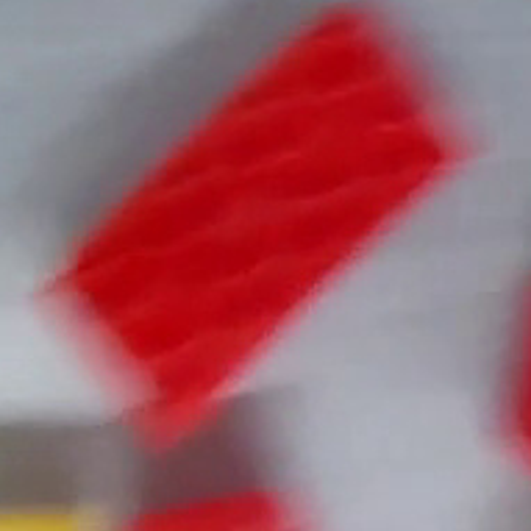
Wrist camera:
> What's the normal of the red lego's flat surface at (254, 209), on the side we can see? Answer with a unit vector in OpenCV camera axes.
[0.14, 0.10, -0.99]
